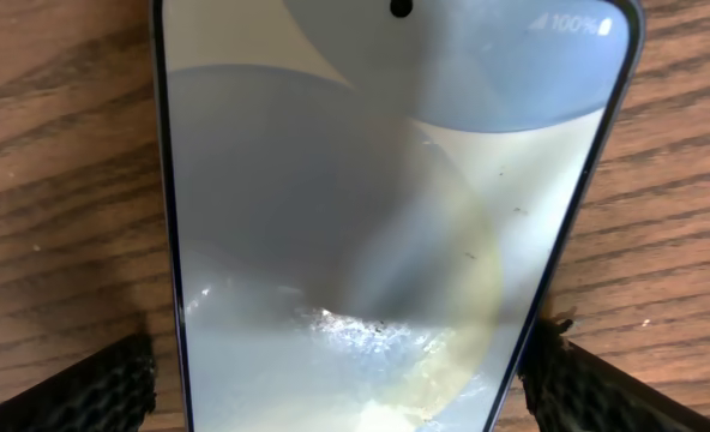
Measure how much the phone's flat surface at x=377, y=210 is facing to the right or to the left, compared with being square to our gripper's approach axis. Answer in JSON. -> {"direction": "right", "degrees": 1}
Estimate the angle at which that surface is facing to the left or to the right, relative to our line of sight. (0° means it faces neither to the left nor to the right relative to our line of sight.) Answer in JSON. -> {"direction": "right", "degrees": 8}
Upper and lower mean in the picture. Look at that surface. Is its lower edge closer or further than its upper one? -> Further.
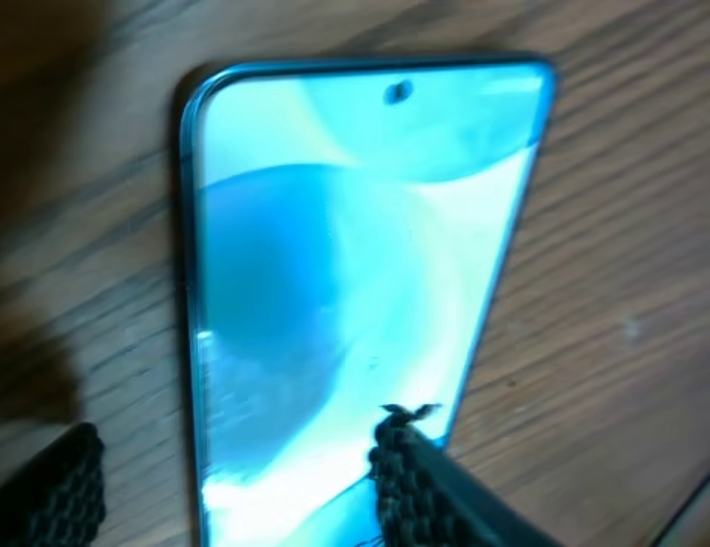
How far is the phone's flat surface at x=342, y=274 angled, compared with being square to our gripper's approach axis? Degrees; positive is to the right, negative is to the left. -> 19
